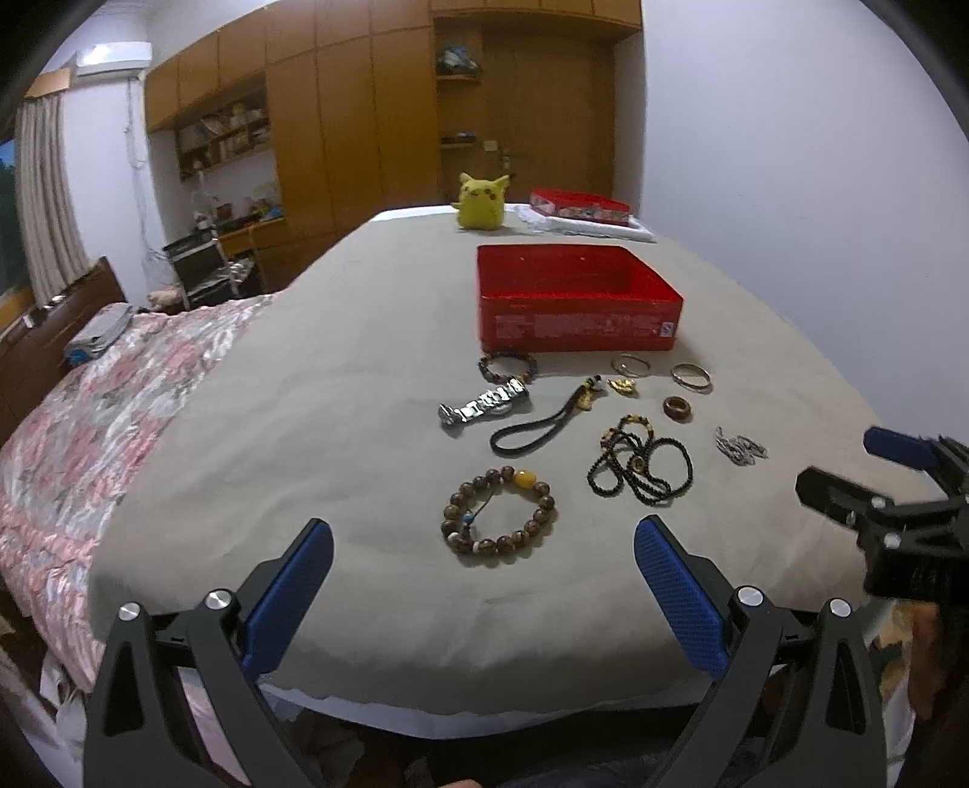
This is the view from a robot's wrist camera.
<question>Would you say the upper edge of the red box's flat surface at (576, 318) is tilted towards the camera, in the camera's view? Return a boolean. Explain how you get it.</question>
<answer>Normal (right, down, forward): (0.03, 0.59, -0.81)
Result: True</answer>
